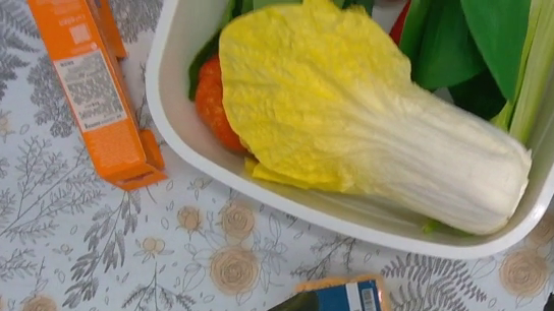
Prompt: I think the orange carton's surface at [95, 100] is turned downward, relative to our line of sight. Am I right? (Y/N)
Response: N

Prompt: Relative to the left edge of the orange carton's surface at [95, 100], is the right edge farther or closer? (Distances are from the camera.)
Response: Closer

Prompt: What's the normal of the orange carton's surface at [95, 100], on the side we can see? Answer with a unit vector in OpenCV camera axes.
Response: [-0.24, -0.19, -0.95]

